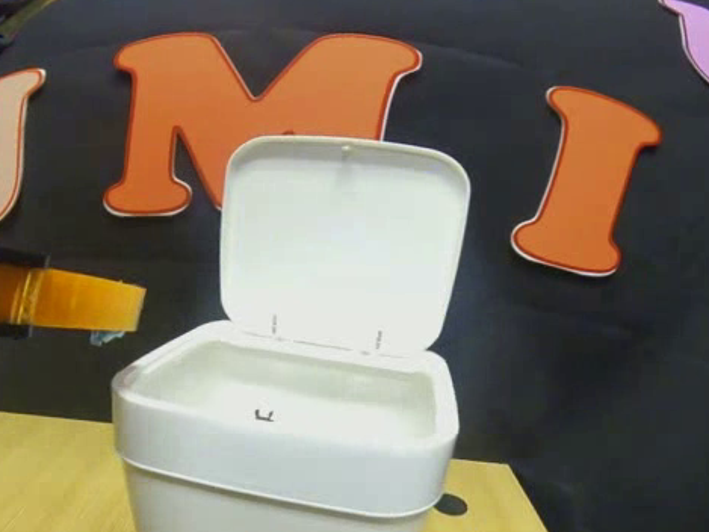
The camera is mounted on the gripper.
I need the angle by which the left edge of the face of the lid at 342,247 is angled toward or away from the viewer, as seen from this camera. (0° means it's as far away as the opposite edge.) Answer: 11° away from the viewer
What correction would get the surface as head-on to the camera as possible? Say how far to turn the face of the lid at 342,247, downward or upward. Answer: turn it 6° upward
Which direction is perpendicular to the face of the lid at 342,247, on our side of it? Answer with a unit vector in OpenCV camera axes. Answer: x=-0.17, y=0.15, z=-0.97
